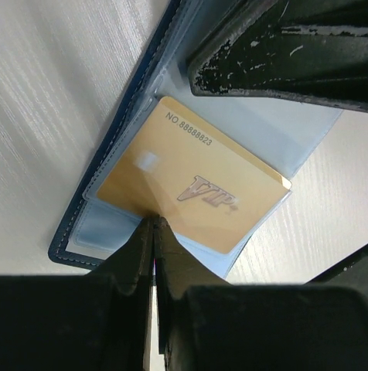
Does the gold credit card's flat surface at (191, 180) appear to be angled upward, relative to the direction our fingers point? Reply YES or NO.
YES
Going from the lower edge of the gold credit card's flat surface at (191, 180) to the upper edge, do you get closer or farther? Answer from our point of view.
Closer.
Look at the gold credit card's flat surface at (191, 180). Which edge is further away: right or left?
Right.
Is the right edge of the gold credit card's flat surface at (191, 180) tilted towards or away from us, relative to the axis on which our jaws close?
Away.
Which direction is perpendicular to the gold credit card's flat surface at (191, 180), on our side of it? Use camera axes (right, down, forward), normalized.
x=0.32, y=0.48, z=-0.81
